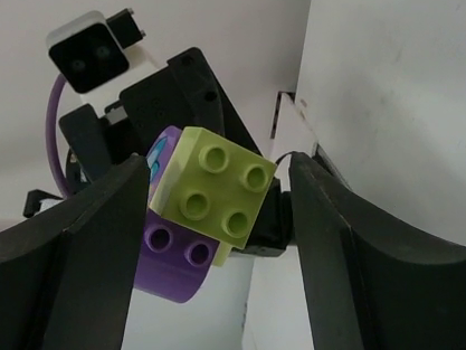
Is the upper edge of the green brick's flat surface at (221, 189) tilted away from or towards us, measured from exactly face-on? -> Towards
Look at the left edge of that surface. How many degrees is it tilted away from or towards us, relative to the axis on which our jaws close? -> Towards by 12°
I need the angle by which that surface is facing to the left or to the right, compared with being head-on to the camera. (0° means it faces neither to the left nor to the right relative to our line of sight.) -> Right by 11°
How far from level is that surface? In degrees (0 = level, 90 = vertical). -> 87°
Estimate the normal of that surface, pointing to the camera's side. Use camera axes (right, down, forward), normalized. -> [0.20, 0.22, -0.96]
